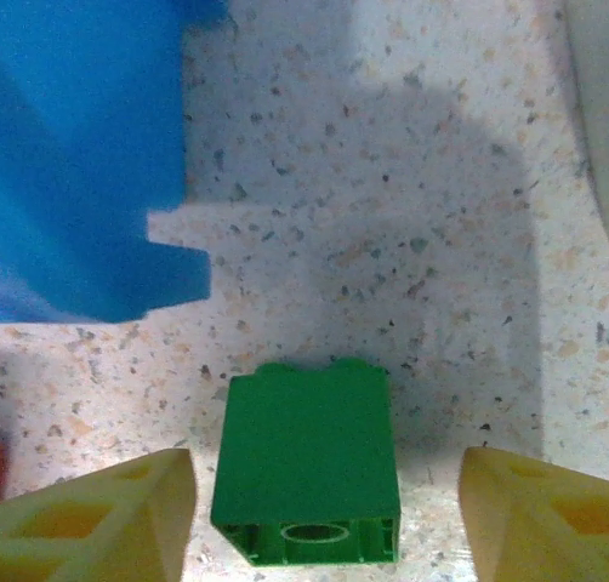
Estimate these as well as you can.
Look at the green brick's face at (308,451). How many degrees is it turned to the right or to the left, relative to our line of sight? 8 deg left.
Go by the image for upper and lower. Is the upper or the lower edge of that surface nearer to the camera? Lower.
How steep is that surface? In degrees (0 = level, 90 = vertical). 48 deg.
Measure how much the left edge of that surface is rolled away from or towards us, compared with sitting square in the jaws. 5 deg away.
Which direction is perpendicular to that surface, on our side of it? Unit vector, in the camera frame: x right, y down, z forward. x=-0.13, y=-0.71, z=-0.69
